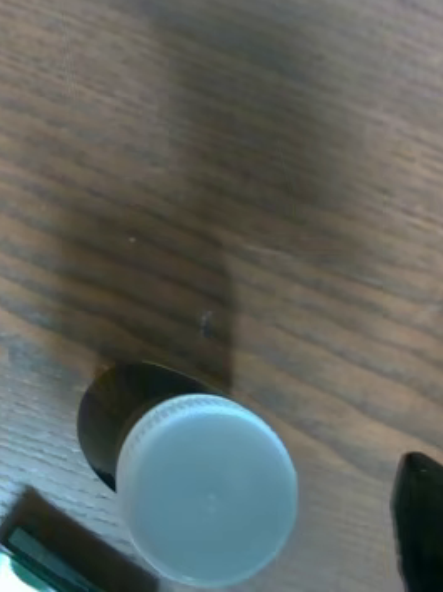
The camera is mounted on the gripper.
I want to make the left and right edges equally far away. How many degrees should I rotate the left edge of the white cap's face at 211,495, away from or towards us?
turn it 10 degrees away from us
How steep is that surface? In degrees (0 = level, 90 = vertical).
0 degrees
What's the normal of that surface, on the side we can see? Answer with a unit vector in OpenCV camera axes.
(0.18, -0.10, -0.98)
